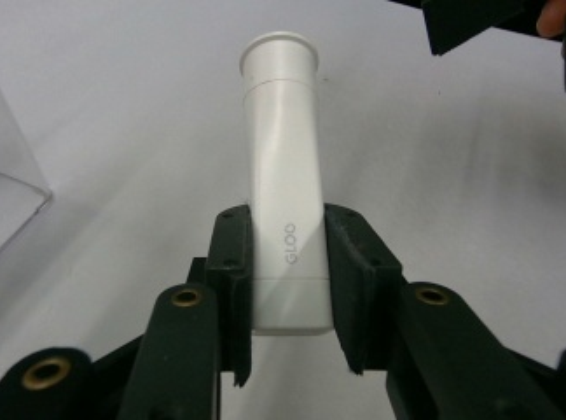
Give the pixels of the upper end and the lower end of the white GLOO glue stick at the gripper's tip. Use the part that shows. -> x=277, y=32 and x=293, y=334
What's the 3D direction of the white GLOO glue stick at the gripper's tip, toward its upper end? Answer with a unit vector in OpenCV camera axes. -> x=-0.04, y=-0.93, z=0.36
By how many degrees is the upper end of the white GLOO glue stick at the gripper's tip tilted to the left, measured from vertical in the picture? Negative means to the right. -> 3
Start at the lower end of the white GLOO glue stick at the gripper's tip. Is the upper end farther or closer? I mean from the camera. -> farther
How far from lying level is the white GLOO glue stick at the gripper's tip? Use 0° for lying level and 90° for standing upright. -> 16 degrees
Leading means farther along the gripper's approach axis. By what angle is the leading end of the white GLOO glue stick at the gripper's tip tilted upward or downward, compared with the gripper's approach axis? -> 50 degrees up
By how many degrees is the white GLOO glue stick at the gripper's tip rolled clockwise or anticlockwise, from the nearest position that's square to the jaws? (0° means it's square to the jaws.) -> 2 degrees anticlockwise
